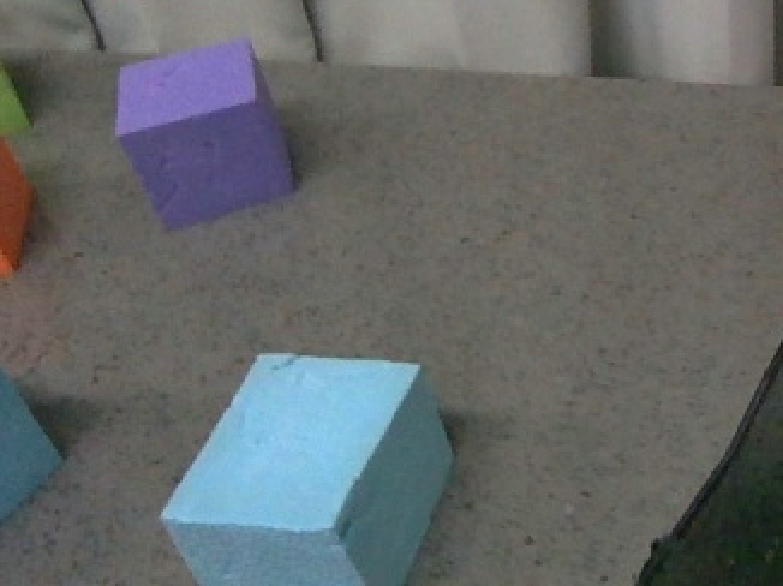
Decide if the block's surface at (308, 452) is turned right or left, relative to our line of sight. Left.
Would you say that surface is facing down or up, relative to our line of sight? Up.
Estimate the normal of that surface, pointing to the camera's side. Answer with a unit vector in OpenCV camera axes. x=-0.22, y=-0.69, z=-0.69
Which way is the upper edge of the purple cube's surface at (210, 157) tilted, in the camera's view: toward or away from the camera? Toward.
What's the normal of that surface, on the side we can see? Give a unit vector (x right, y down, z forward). x=0.23, y=0.67, z=-0.70
